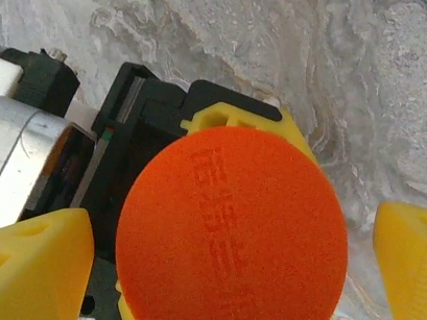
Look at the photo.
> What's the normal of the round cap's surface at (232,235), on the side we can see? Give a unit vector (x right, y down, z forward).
x=-0.05, y=0.03, z=-1.00
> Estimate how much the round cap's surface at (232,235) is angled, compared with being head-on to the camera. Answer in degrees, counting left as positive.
0
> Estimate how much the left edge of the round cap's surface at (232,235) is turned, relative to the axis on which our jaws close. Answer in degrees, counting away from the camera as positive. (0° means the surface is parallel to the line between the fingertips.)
0
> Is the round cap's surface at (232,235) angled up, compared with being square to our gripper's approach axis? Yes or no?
Yes
